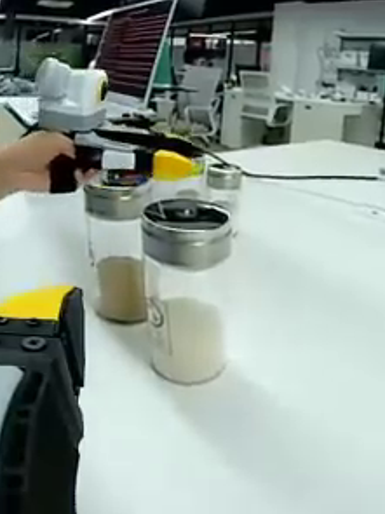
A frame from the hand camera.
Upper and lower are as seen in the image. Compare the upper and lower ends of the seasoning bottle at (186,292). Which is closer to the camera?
Upper.
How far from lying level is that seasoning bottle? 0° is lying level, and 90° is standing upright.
87 degrees.
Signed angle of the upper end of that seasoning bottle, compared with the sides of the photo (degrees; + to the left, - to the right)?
-2
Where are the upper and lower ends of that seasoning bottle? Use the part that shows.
(191,199) and (185,384)
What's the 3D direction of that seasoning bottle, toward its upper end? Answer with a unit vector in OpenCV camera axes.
x=0.06, y=-0.88, z=-0.47
